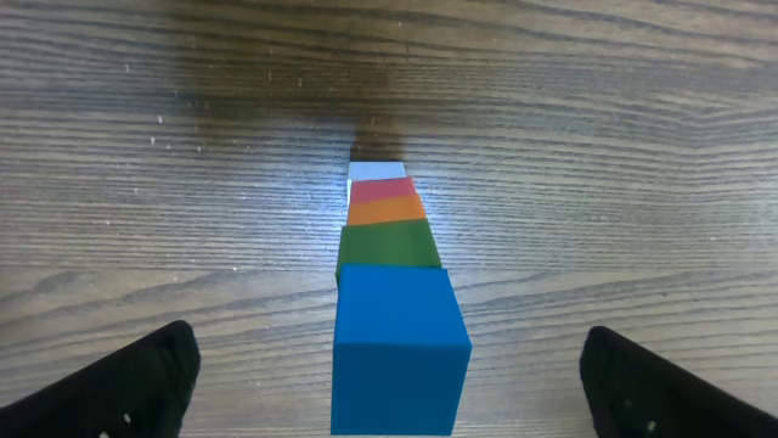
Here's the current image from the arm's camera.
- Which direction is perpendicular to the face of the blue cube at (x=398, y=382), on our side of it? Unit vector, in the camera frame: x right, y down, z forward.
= x=0.00, y=0.34, z=-0.94
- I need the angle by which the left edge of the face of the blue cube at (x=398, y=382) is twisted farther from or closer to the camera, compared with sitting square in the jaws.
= closer by 1 deg
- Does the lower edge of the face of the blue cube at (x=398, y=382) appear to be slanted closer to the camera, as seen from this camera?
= no
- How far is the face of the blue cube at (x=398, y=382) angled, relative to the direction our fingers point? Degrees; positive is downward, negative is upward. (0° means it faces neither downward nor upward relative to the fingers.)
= -8
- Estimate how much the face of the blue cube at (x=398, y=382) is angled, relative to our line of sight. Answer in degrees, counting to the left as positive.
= -2
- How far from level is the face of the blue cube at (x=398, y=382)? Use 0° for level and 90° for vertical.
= 5 deg
